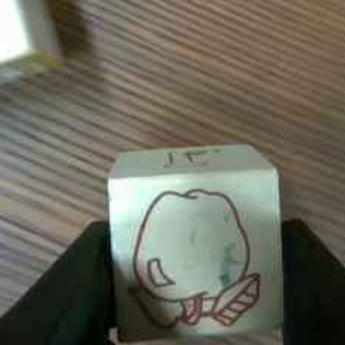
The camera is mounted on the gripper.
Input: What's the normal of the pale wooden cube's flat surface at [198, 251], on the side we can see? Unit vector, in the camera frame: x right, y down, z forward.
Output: [0.04, 0.20, -0.98]
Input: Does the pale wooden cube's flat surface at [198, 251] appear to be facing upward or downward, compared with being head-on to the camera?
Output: downward
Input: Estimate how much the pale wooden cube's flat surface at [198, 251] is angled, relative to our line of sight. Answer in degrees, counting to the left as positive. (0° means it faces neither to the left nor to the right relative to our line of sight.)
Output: -6
